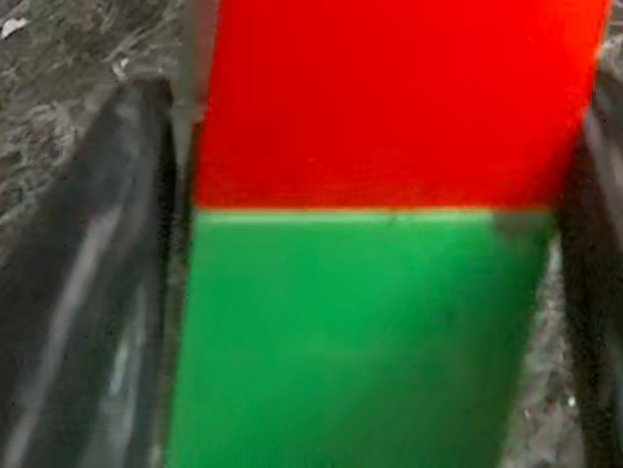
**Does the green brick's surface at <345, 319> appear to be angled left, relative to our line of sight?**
no

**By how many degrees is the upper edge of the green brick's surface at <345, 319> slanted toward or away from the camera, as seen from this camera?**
toward by 49 deg

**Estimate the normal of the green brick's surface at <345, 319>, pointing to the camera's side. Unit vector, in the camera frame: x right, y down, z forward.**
(0.08, 0.72, -0.69)

